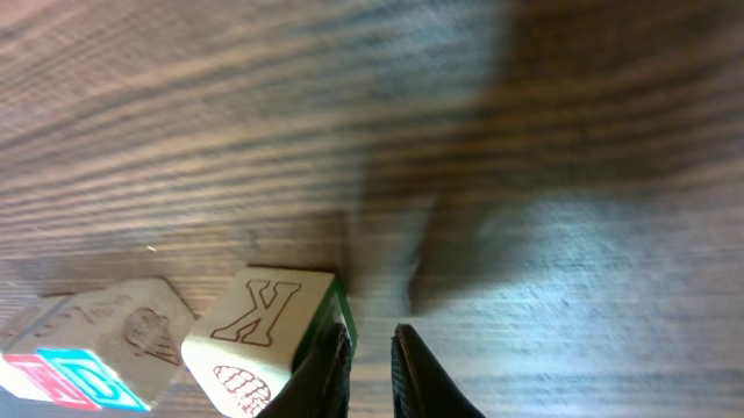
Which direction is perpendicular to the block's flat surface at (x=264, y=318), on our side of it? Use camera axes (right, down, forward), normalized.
(-0.20, -0.82, -0.53)
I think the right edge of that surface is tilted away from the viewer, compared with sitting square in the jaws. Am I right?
No
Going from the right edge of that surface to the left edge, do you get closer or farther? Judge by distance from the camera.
Farther
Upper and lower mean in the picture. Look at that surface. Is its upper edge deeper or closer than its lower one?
Deeper
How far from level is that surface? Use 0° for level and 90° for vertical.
88°
